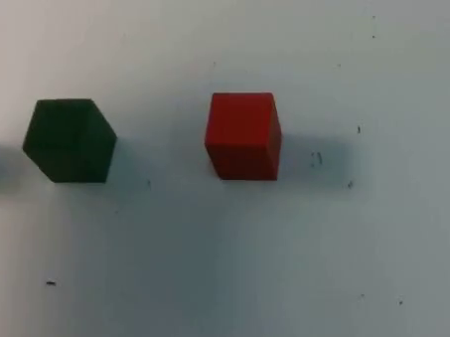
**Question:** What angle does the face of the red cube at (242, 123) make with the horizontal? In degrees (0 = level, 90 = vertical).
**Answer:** 1°

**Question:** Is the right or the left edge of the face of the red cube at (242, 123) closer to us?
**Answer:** right

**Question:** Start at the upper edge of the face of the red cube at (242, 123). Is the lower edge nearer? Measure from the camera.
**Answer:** yes

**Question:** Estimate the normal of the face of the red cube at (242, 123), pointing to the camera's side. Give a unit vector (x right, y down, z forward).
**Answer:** (-0.22, -0.54, -0.81)

